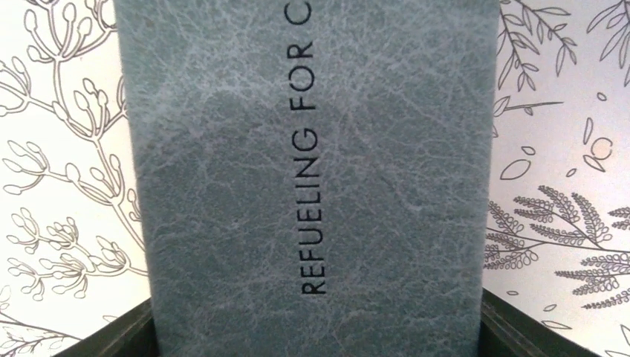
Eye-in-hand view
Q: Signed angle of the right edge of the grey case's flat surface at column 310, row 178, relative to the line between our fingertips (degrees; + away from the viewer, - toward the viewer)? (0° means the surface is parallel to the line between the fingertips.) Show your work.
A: Normal (right, down, forward): x=-0.03, y=0.21, z=-0.98
Line between the fingertips: x=1.00, y=-0.01, z=-0.04
Result: 1
